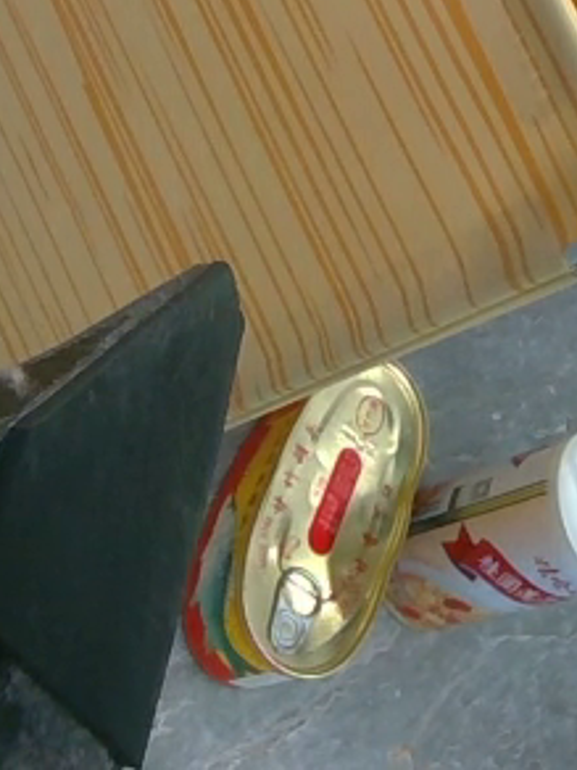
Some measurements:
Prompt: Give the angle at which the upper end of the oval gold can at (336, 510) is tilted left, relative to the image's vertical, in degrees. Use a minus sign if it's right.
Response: -19

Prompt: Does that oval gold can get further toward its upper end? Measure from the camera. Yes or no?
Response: Yes

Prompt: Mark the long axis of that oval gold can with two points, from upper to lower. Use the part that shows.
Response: (386, 363) and (282, 672)

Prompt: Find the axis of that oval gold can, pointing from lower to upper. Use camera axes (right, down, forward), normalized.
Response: x=0.32, y=-0.79, z=0.52

